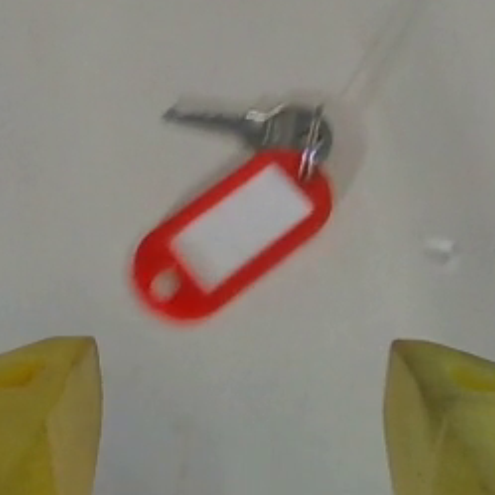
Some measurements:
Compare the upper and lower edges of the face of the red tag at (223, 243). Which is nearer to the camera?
the lower edge
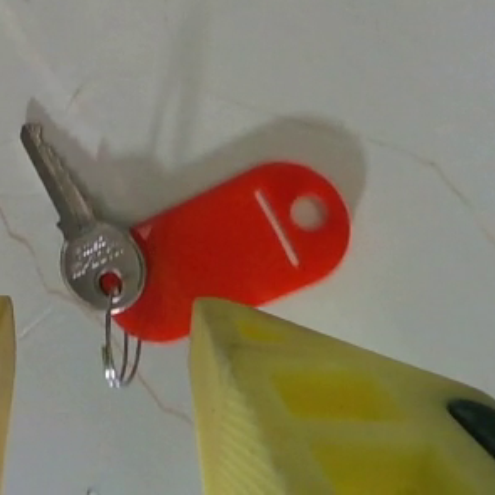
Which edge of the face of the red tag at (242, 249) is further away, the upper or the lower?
the lower edge
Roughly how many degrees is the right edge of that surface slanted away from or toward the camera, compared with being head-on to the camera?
9 degrees toward the camera
